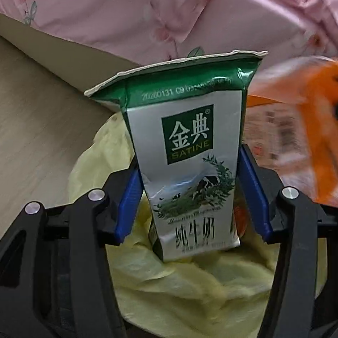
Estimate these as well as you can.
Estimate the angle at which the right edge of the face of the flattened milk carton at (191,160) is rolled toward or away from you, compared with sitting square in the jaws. Away by 14°.
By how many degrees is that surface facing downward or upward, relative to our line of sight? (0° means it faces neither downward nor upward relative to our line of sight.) Down by 34°.
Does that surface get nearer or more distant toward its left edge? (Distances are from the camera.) Nearer.
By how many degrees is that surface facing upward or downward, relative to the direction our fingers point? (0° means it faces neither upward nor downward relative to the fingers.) Down by 3°.
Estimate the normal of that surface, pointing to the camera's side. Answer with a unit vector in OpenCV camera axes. (0.16, 0.58, -0.80)
